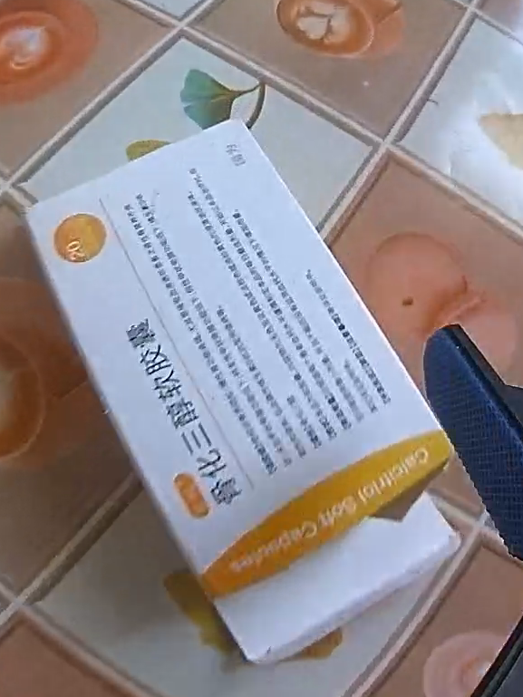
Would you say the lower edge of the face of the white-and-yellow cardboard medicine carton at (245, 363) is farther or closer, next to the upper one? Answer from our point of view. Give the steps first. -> Normal (right, down, forward): (0.09, -0.21, -0.97)
Result: closer
